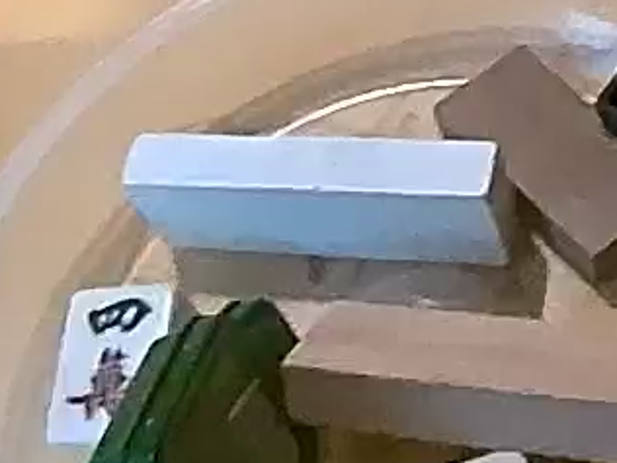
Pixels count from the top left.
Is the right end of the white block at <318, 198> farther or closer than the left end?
closer

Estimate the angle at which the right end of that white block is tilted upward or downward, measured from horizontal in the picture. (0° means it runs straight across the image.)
4 deg down

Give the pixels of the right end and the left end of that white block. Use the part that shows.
<512, 211> and <125, 186>

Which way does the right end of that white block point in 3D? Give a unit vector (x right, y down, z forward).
[0.92, 0.07, -0.38]

